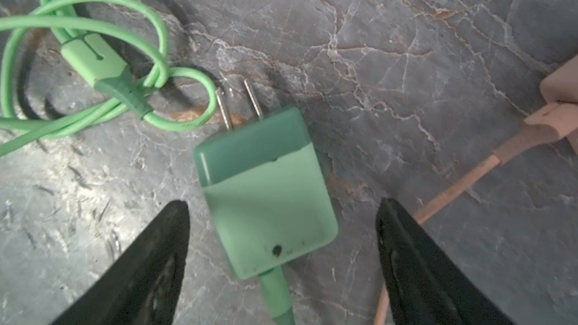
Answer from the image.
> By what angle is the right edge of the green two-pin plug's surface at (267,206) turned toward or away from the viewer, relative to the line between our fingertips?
2° away.
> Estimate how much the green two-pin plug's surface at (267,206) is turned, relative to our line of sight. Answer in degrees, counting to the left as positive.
0
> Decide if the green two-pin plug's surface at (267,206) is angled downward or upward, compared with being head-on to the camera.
Down.
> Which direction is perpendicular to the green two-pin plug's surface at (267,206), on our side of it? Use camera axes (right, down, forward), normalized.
[0.07, 0.30, -0.95]
